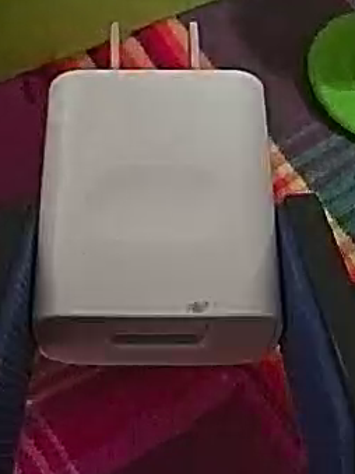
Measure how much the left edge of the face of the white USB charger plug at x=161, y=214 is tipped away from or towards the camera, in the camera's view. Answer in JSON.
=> {"direction": "towards", "degrees": 2}
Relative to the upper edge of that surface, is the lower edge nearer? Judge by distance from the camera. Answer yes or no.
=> Yes.
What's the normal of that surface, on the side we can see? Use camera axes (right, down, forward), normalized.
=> [0.04, -0.43, -0.90]
